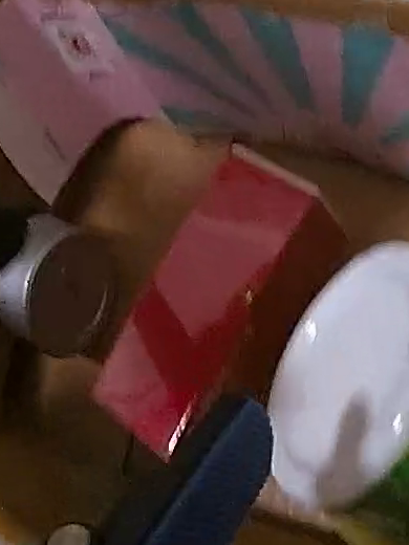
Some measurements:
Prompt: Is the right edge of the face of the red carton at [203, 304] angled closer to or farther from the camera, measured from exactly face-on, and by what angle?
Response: closer to the camera by 29°

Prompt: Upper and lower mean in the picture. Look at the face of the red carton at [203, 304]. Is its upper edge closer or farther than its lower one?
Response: farther

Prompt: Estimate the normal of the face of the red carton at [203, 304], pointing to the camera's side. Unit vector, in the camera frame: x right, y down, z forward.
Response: [-0.46, -0.30, -0.83]

